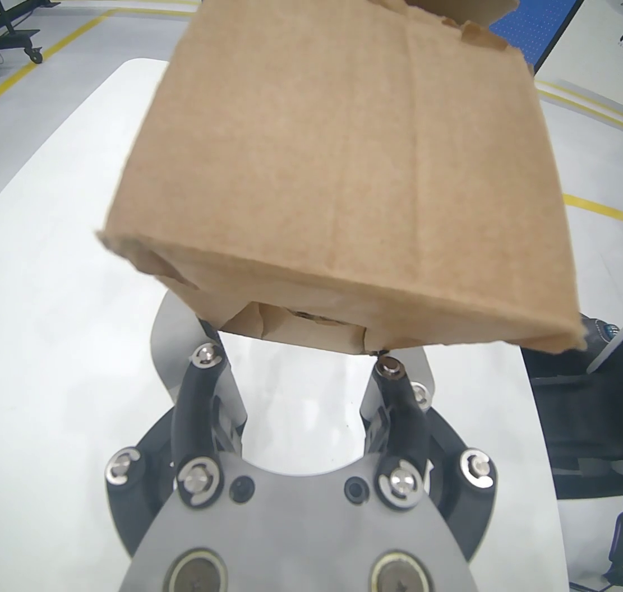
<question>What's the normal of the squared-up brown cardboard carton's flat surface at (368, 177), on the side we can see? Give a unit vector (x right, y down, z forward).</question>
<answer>(0.13, -0.24, -0.96)</answer>
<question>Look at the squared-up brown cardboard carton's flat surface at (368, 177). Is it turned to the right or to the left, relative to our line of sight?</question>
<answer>Right.</answer>
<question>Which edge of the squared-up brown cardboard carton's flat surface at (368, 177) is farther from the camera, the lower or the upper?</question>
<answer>Upper.</answer>
